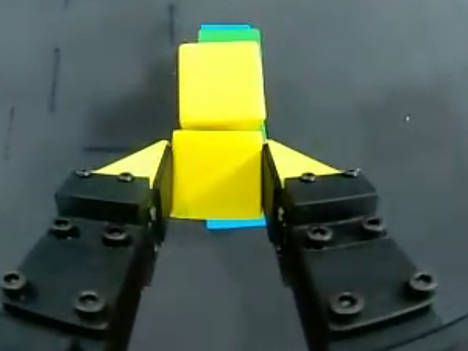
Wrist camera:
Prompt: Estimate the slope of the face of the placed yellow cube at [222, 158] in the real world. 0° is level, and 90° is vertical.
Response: 7°.

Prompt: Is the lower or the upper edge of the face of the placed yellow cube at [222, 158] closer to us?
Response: The lower edge.

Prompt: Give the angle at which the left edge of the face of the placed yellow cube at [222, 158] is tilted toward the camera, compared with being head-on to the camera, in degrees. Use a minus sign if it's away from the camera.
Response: 3

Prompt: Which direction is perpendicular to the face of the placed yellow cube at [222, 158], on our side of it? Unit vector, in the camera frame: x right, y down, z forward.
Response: (0.08, -0.19, -0.98)

